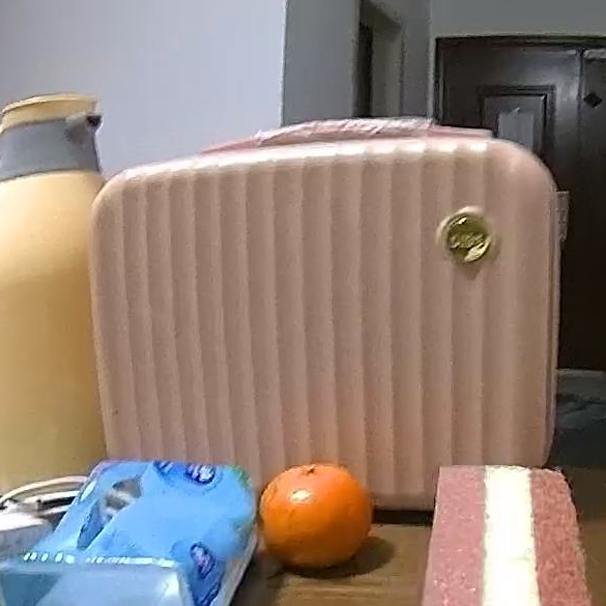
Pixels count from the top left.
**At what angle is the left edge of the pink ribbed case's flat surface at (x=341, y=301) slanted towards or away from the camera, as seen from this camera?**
16° away

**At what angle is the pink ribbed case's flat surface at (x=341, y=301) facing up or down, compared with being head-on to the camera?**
6° down

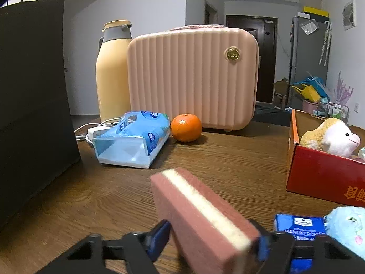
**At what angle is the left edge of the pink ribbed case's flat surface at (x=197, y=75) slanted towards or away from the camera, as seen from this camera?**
17° away

